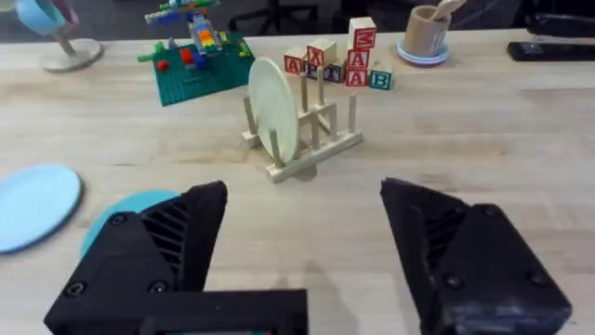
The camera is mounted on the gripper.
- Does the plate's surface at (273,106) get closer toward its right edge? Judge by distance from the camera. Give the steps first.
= Normal (right, down, forward): x=-0.84, y=0.31, z=-0.44
Result: Yep
